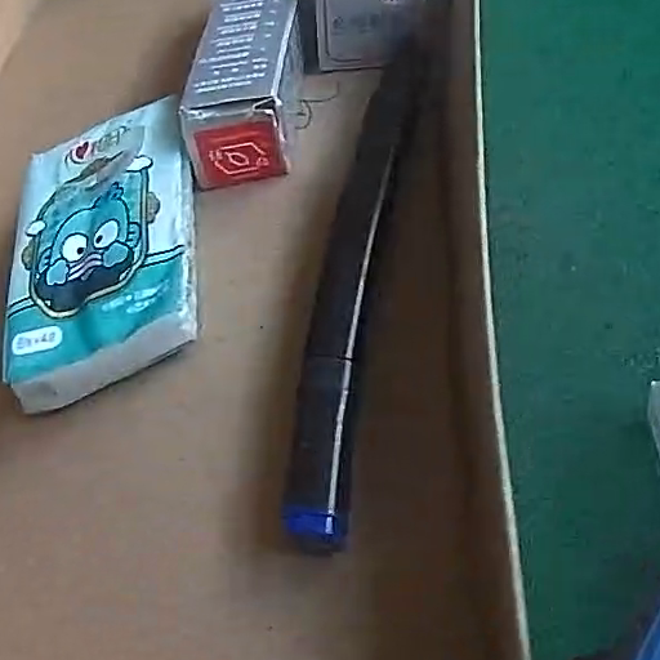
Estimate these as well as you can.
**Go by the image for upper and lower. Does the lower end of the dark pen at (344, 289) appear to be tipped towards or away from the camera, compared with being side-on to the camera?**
towards

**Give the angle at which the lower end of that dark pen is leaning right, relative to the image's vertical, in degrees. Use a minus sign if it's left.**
-11

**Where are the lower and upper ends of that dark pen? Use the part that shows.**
(312, 554) and (415, 31)

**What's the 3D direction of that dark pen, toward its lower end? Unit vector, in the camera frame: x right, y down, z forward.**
[-0.16, 0.86, -0.48]

